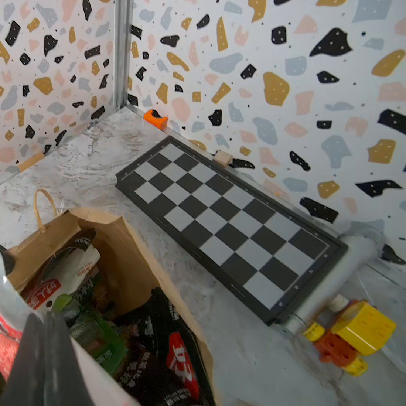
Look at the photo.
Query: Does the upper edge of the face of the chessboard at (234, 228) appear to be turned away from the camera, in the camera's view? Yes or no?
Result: Yes.
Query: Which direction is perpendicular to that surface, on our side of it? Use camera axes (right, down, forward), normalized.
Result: [0.26, -0.55, -0.80]
